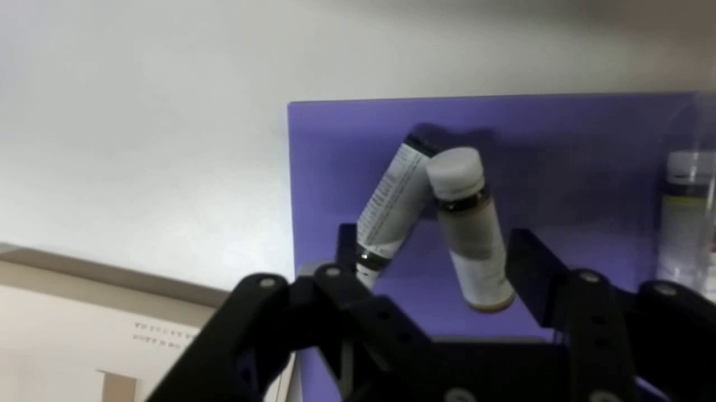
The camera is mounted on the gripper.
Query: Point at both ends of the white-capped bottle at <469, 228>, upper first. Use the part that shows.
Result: <452, 148> and <488, 312>
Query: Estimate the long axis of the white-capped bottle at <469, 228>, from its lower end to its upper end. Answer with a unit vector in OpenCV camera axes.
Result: x=-0.28, y=-0.91, z=-0.29
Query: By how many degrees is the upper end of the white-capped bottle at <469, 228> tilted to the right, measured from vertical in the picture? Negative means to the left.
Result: -13
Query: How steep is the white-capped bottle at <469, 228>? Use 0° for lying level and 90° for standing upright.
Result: 9 deg
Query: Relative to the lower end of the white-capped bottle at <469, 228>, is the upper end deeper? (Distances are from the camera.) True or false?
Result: false
